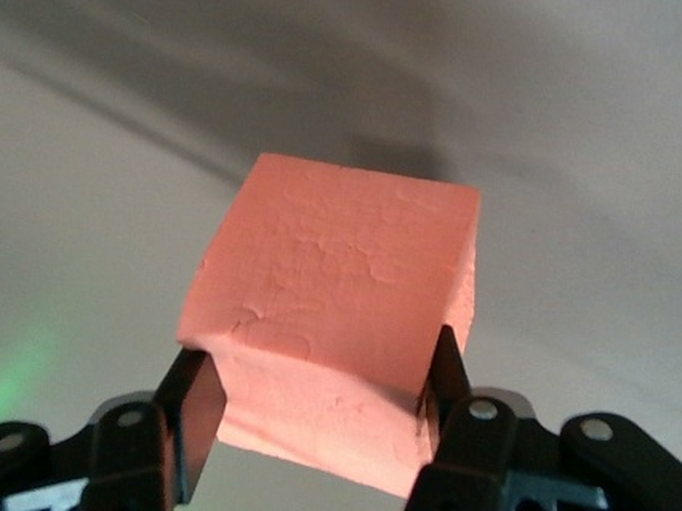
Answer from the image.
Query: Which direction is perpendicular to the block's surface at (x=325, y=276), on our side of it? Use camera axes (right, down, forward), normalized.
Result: [-0.06, -0.61, -0.79]
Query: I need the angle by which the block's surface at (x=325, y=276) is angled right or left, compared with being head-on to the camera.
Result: Left by 5 degrees
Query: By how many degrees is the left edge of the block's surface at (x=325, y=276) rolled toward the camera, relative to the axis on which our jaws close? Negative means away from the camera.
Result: -1
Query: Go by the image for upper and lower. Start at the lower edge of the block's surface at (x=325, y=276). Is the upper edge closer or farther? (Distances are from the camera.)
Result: Farther
